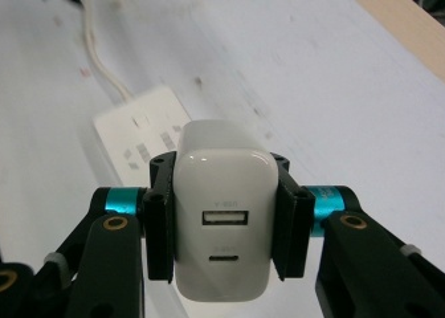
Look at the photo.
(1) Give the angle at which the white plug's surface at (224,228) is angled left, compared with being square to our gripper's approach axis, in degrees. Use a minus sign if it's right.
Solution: 1
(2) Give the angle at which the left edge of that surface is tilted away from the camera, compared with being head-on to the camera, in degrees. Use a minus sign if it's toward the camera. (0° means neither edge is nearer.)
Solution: -7
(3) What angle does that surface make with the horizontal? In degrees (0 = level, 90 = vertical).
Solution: 41°.
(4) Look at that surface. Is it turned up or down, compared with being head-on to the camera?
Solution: Down.
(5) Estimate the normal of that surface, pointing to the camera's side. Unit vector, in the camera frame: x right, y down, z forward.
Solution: [0.11, 0.26, -0.96]
